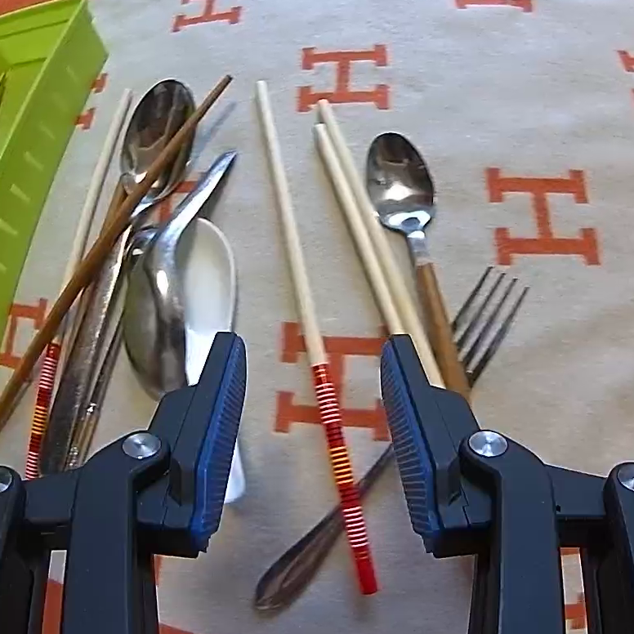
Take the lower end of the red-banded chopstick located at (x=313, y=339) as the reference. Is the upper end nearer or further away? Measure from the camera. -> further away
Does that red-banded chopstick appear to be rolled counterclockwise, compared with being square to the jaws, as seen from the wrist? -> yep
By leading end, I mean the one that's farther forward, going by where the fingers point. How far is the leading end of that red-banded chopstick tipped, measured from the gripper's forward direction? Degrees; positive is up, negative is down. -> 46
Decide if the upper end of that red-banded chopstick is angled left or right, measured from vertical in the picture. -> left
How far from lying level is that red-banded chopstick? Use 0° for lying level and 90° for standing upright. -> 2°
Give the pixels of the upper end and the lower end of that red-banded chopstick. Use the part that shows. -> (x=258, y=81) and (x=371, y=593)
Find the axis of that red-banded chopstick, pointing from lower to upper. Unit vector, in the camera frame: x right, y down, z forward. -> [-0.21, -0.92, 0.33]
